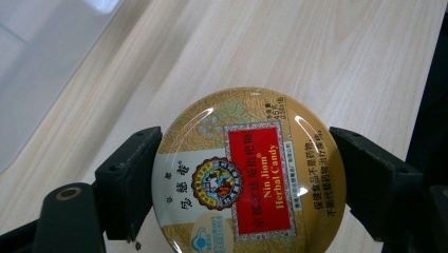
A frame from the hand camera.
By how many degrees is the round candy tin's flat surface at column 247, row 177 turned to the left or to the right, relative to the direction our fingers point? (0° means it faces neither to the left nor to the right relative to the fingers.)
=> 0°
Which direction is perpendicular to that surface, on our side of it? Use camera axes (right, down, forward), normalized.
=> x=0.00, y=-0.15, z=-0.99
